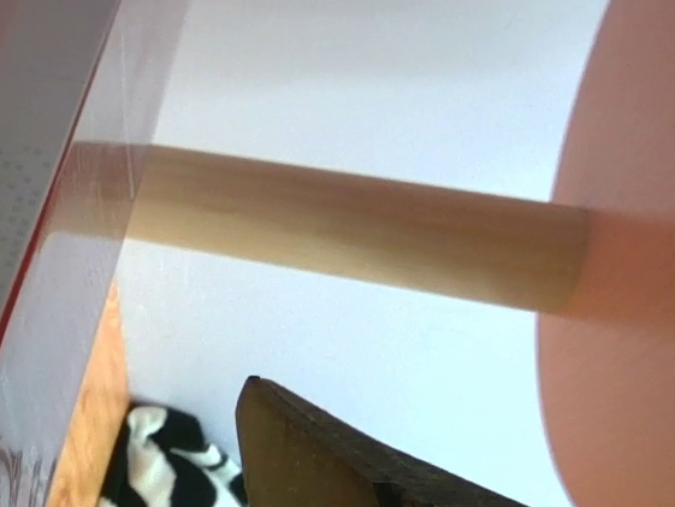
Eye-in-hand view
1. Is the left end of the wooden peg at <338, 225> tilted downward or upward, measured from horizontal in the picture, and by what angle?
10° upward
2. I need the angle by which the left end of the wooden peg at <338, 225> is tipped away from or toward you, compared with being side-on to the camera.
5° toward me
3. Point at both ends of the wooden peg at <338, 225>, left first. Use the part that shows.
<136, 189> and <579, 269>
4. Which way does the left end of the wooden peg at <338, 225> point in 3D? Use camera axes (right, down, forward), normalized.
[-0.97, -0.21, -0.09]
